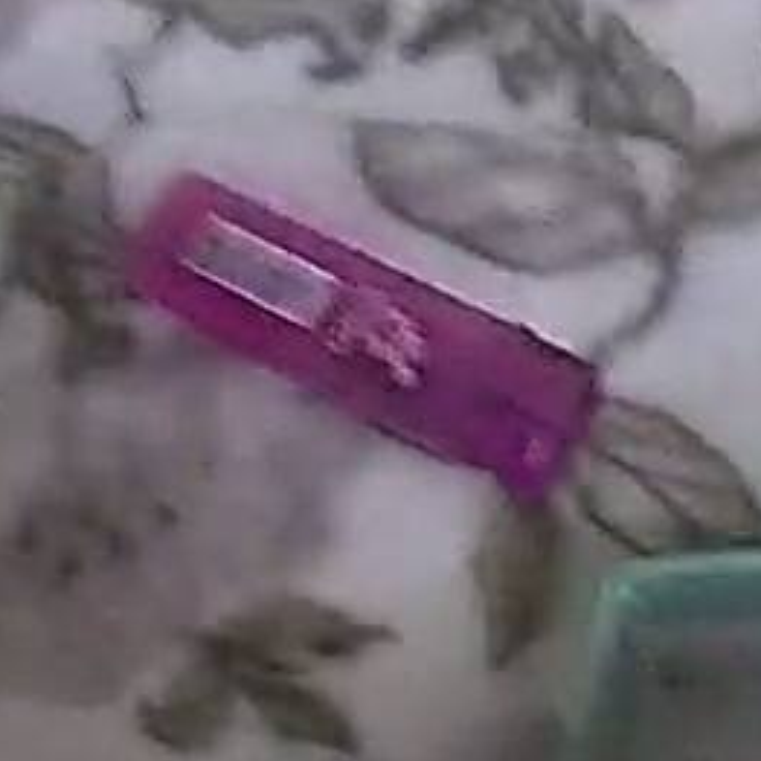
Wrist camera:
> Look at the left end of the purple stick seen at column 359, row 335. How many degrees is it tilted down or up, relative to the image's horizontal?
Up by 28°
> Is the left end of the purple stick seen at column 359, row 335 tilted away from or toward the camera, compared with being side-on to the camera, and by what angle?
Away by 32°
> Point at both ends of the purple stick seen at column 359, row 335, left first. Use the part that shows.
column 138, row 214 and column 583, row 455
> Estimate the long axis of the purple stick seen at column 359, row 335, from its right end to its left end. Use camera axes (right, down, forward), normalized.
(-0.76, -0.41, 0.50)
